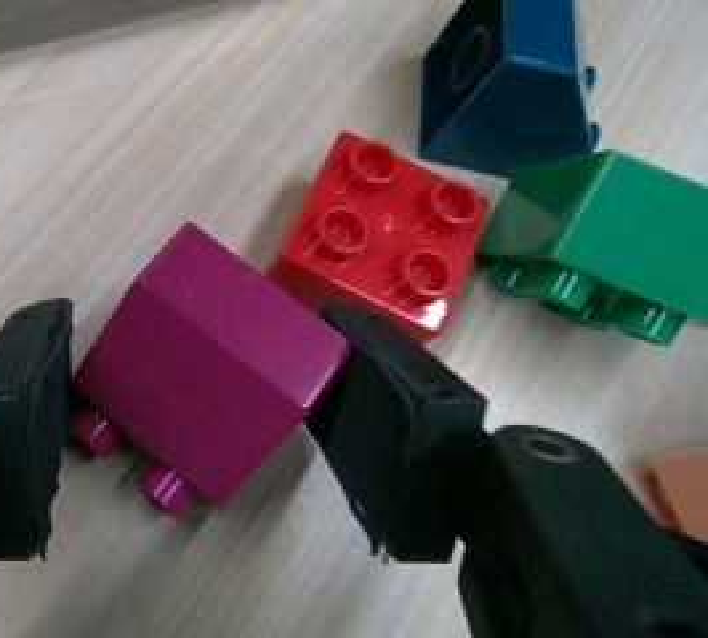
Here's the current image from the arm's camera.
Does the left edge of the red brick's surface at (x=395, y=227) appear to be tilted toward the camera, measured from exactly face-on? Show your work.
Normal (right, down, forward): x=0.38, y=-0.31, z=-0.87
Result: yes
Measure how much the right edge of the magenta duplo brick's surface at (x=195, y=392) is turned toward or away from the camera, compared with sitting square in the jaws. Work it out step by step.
Normal (right, down, forward): x=-0.05, y=0.22, z=-0.98
Line between the fingertips: x=0.94, y=0.00, z=0.34
Result: 22 deg toward the camera
